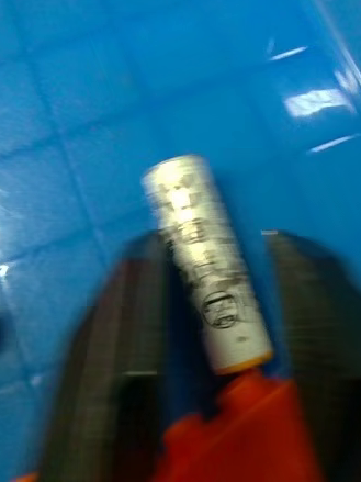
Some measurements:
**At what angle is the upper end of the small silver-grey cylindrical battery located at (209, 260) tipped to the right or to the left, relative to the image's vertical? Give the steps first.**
Ends: upper (174, 157); lower (246, 370)
Result: left by 19°

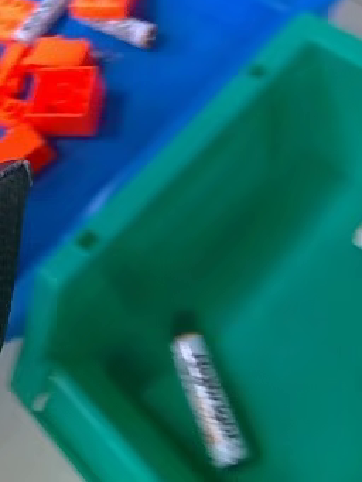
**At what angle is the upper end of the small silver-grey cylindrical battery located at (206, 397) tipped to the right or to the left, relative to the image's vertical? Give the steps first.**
Ends: upper (182, 334); lower (233, 466)
Result: left by 21°

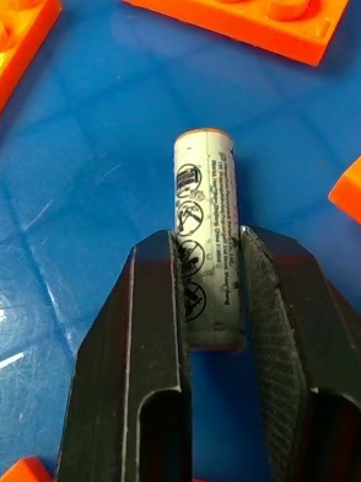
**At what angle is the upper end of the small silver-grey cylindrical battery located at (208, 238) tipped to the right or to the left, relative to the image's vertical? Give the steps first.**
Ends: upper (202, 129); lower (214, 350)
Result: left by 3°

